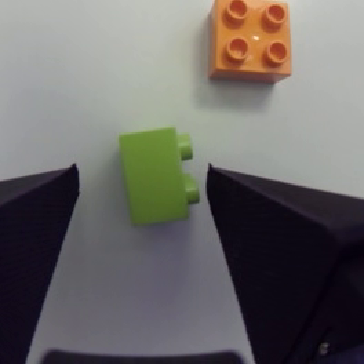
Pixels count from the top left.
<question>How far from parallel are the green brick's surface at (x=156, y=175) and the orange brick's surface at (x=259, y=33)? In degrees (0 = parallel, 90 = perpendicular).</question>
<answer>1°</answer>
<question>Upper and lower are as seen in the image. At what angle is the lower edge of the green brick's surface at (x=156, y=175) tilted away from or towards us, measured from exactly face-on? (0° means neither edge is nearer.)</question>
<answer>Away by 8°</answer>
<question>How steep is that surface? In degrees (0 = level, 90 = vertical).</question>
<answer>1°</answer>
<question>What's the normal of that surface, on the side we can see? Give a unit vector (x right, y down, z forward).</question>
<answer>x=0.08, y=0.16, z=-0.98</answer>
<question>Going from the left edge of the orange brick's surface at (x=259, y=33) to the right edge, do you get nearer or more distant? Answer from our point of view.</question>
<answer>More distant</answer>
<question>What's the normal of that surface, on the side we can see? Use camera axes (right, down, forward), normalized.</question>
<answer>x=0.08, y=0.15, z=-0.99</answer>
